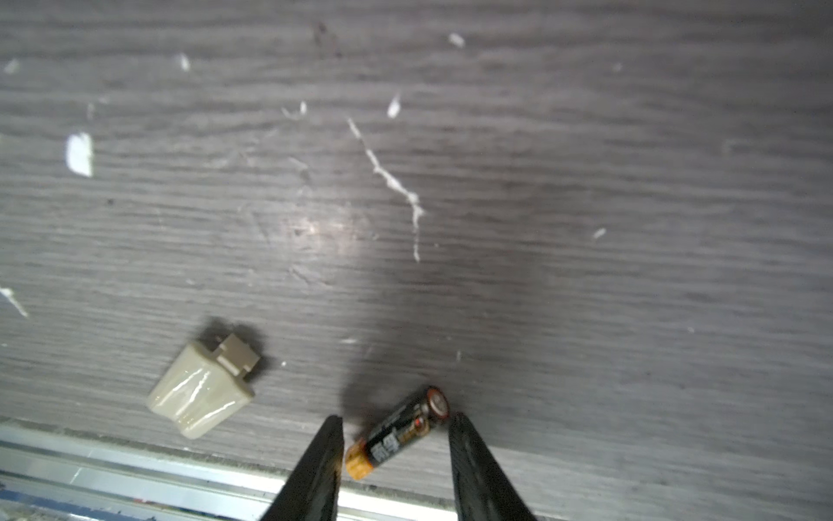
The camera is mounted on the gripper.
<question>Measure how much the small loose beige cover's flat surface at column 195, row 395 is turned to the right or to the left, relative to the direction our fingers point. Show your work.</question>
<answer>Normal (right, down, forward): (-0.19, 0.50, -0.84)
Fingers: (-0.07, -0.44, 0.89)
Result: 15 degrees to the left</answer>
